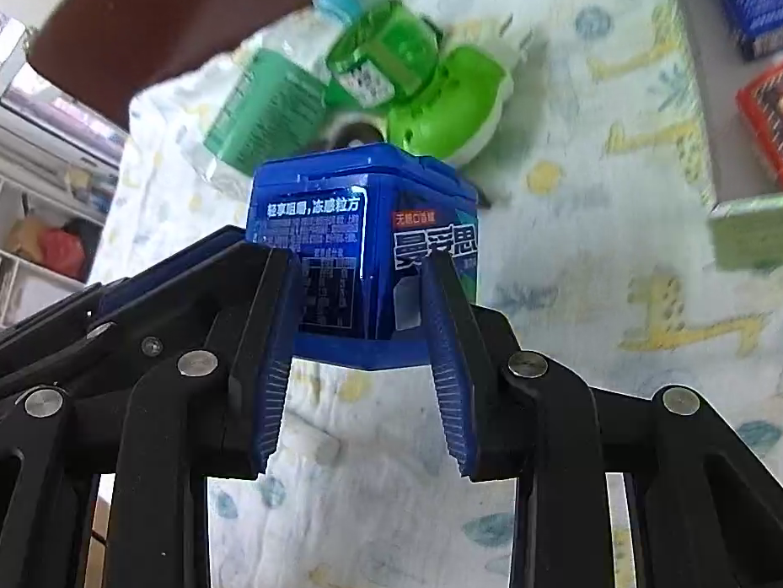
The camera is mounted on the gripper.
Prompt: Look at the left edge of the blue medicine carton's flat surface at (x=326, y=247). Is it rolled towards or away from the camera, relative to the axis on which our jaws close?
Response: Away

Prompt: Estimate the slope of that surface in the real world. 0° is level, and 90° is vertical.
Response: 11 degrees

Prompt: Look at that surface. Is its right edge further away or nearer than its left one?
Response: Nearer

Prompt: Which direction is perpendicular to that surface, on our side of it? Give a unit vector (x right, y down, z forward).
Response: x=-0.59, y=-0.05, z=-0.81

